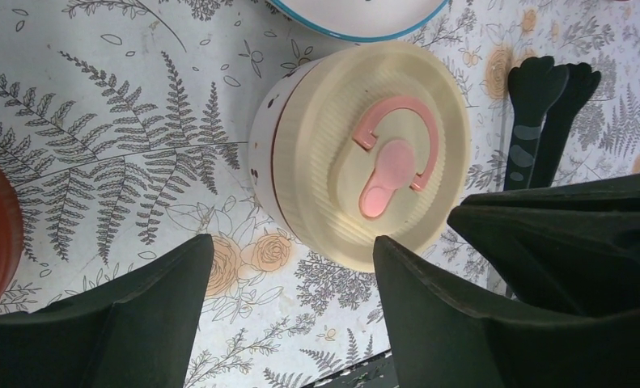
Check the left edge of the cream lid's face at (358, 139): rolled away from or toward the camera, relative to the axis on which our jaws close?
Toward
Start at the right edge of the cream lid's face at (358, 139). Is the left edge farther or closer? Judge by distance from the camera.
Closer
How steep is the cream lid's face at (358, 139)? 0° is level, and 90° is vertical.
3 degrees
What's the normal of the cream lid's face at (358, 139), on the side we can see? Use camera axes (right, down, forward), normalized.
x=0.52, y=0.15, z=-0.84
